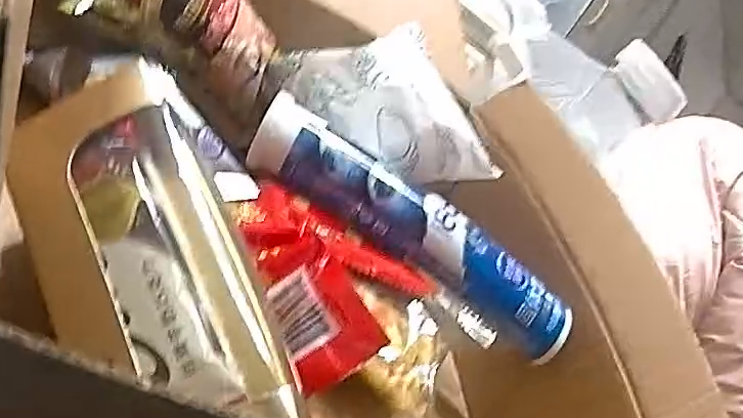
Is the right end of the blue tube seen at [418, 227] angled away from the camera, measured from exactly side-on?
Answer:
Yes.
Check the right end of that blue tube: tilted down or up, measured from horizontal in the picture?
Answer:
Down.
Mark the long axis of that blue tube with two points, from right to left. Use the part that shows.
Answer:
[564, 344] and [258, 129]
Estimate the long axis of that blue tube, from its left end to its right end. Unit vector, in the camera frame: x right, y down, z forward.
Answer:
[0.86, 0.51, 0.09]
